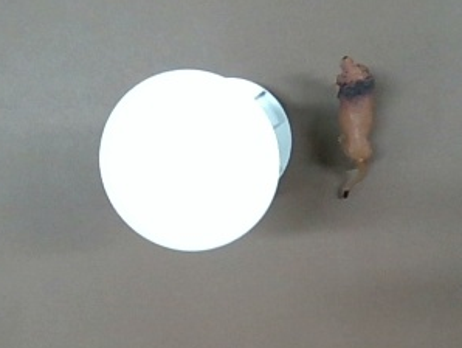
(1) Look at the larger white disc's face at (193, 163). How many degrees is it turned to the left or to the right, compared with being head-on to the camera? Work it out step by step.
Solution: Normal (right, down, forward): [0.11, -0.04, -0.99]
Result: To the right by 3 degrees
